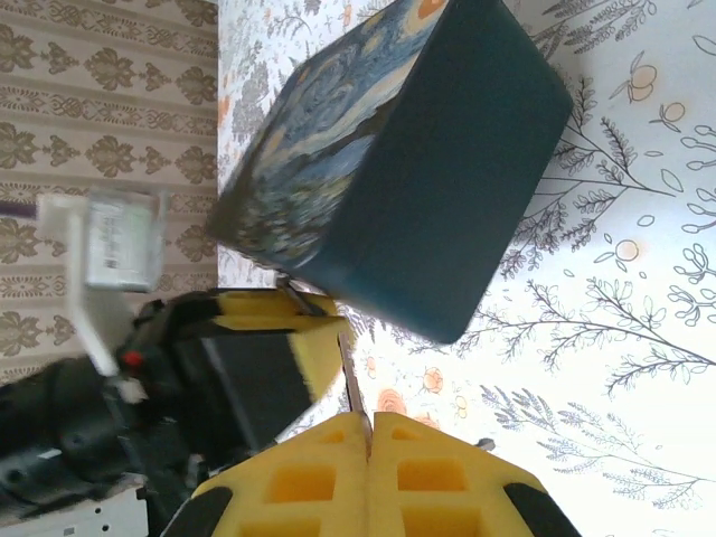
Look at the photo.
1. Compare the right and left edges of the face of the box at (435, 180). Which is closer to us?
left
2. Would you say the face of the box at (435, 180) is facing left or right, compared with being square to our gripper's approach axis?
right
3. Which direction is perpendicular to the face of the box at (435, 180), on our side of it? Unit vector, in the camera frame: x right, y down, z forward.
x=0.57, y=0.20, z=-0.80
